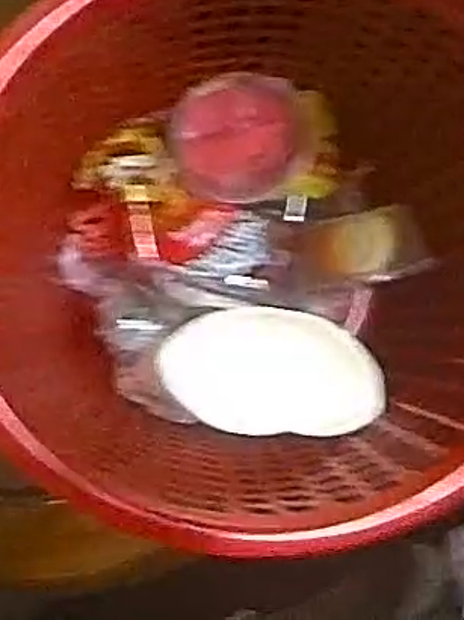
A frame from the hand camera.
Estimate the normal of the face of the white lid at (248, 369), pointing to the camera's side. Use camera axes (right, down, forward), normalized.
x=0.11, y=-0.12, z=-0.99
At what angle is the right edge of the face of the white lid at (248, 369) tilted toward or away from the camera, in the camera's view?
7 degrees away
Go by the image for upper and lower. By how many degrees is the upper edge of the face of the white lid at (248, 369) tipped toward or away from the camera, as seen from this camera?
3 degrees away
